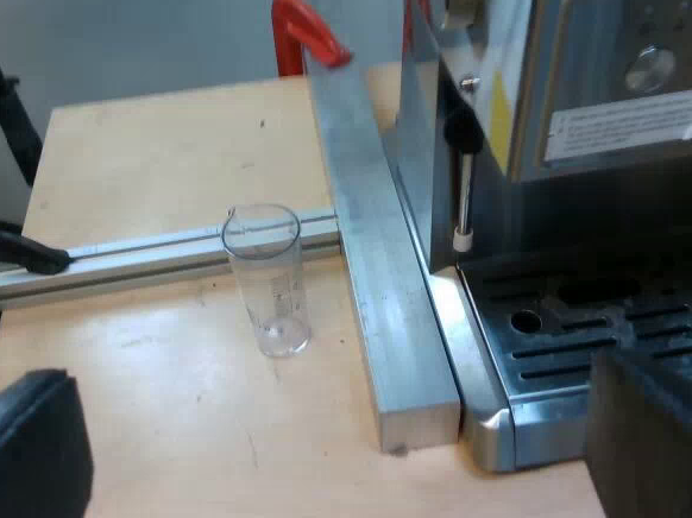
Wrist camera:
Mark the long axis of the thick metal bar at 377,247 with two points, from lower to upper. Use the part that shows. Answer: 424,448 and 331,48
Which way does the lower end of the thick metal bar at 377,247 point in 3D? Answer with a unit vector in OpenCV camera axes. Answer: [0.13, 0.72, -0.68]
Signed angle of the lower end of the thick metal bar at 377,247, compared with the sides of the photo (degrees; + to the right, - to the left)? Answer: 13
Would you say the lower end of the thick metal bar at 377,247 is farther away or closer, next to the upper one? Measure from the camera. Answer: closer
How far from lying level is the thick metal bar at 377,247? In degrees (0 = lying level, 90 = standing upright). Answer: 0 degrees
